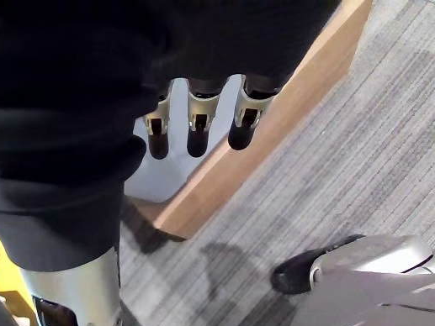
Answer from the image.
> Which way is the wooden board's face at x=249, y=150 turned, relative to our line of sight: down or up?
Down.
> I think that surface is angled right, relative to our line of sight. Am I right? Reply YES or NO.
YES
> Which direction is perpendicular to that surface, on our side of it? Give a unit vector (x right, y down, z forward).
[0.72, 0.55, -0.42]
